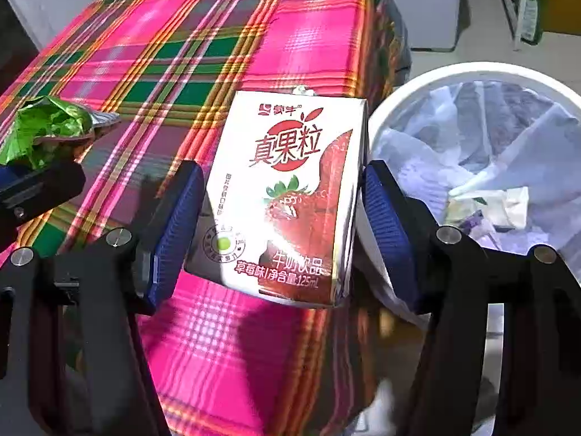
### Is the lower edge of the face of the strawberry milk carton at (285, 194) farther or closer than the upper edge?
Closer

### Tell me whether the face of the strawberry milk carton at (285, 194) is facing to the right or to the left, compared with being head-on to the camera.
Left

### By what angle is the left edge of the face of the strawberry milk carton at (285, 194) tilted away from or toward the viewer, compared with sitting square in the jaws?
Away by 15°

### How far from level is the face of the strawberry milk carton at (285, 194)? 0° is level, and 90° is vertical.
17°

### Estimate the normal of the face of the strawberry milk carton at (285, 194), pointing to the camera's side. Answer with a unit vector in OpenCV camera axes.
[-0.23, -0.17, -0.96]

